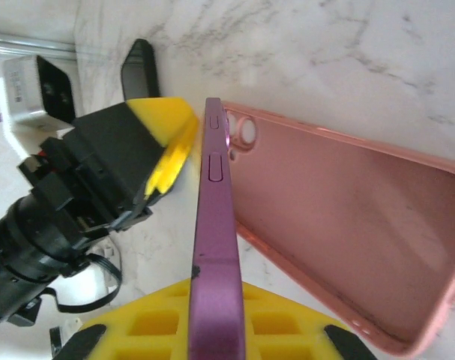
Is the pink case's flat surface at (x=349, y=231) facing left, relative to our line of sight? Yes
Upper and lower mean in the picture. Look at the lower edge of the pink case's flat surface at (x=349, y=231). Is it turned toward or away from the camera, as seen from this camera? Away
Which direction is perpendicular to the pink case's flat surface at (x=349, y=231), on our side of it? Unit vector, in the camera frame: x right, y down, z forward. [-0.81, 0.09, -0.58]
